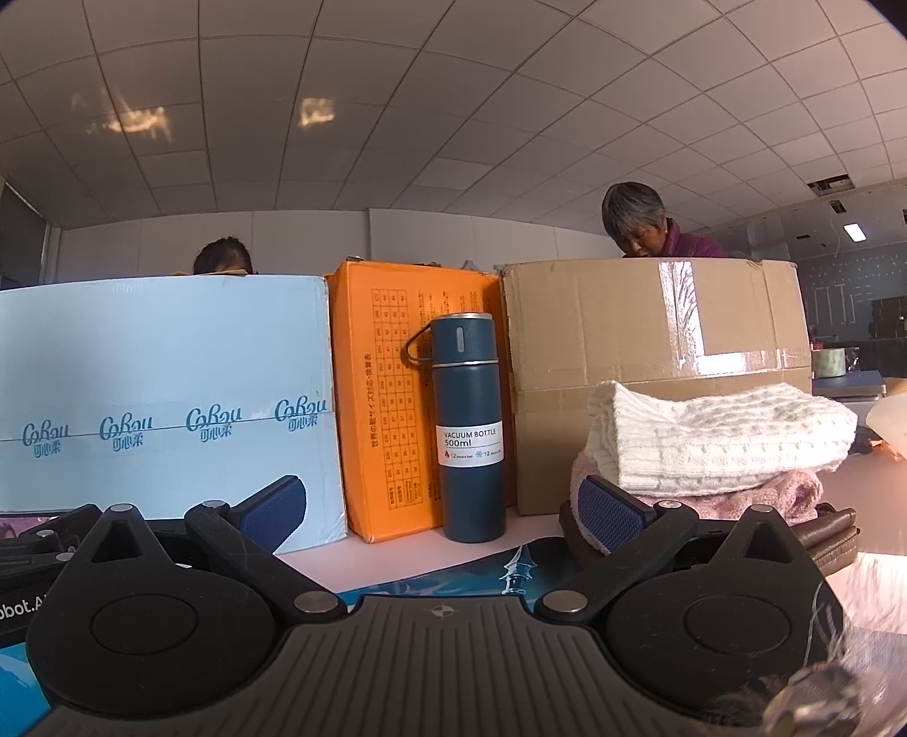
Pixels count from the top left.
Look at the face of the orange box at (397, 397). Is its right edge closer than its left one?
No
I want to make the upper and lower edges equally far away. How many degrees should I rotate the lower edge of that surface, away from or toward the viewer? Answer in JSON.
{"turn": "away", "degrees": 2}
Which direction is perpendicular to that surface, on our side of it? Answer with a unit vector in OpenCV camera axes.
x=0.54, y=-0.09, z=-0.84
